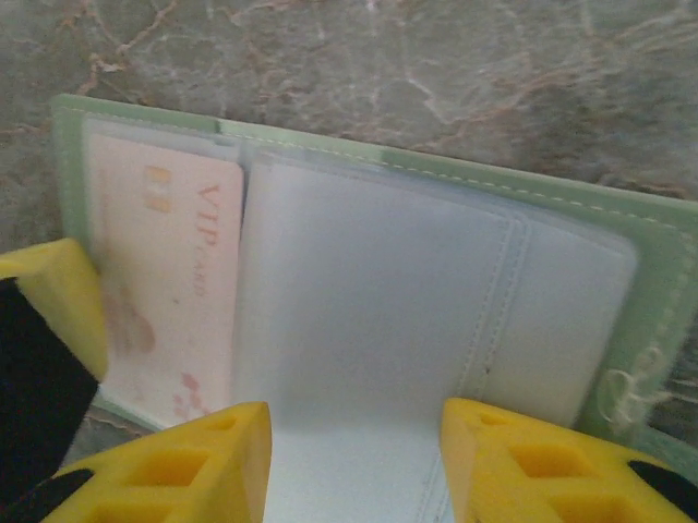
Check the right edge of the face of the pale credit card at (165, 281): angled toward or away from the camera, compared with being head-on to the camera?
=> toward
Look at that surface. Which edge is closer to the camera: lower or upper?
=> upper
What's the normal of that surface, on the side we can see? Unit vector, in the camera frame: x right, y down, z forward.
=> x=-0.40, y=0.25, z=-0.88
